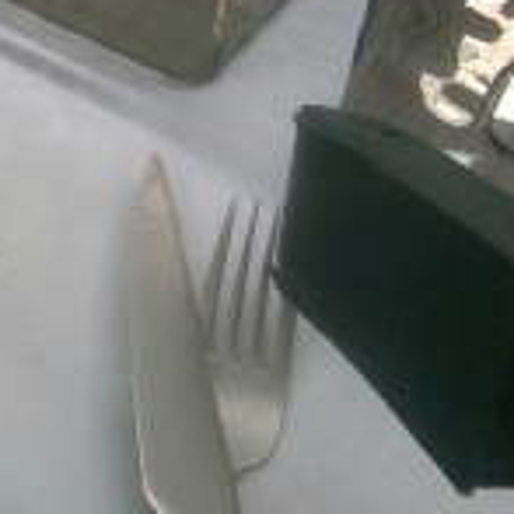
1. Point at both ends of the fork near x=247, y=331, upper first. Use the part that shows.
x=240, y=200 and x=254, y=475
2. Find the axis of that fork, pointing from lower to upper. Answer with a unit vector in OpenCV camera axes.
x=-0.02, y=-0.81, z=0.59
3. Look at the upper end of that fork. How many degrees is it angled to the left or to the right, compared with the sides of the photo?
3 degrees to the left
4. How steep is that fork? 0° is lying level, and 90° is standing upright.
1 degree
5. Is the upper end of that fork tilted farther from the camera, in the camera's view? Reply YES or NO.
YES
